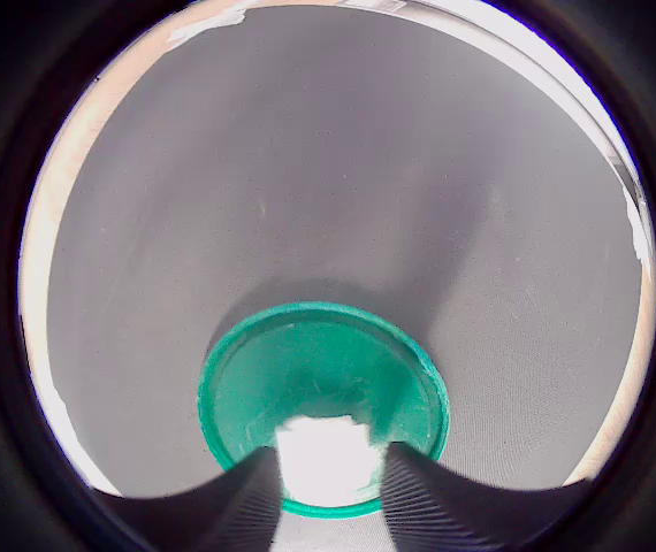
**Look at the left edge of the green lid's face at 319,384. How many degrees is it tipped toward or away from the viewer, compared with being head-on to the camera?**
7° away from the viewer

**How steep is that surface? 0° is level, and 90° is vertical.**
1°

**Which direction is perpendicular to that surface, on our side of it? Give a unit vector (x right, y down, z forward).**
x=-0.08, y=-0.05, z=-1.00

